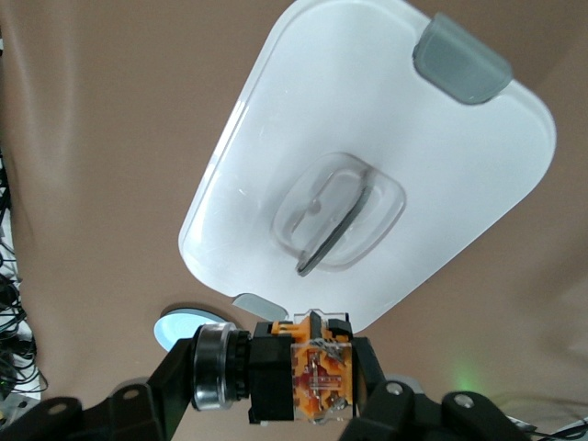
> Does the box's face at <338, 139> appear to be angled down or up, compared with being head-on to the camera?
Down
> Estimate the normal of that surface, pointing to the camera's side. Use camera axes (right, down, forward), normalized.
x=-0.14, y=0.60, z=-0.79
